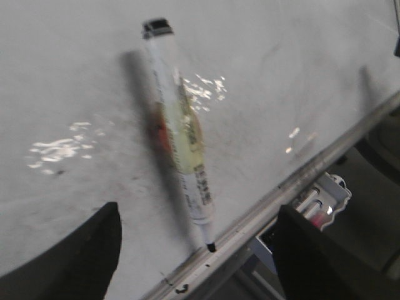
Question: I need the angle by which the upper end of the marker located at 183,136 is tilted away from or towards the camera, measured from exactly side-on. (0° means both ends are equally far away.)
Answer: Towards the camera by 18°.

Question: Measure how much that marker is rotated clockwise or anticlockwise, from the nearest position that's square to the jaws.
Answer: Anticlockwise by 15°.

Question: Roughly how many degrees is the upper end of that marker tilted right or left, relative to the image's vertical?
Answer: Left by 14°.

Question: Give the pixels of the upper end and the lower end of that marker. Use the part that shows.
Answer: 153,19 and 212,252

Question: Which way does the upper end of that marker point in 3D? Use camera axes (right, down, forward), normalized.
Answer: x=-0.22, y=-0.92, z=-0.32

